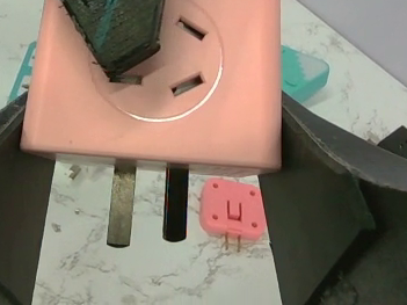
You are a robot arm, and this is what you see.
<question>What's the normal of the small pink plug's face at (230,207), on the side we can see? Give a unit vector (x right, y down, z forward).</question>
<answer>[0.24, -0.57, -0.79]</answer>
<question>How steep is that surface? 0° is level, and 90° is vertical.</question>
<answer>3°</answer>
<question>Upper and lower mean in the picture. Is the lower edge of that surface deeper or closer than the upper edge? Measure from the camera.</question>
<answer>Closer</answer>
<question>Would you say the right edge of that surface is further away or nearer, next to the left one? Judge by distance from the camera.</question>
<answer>Further away</answer>
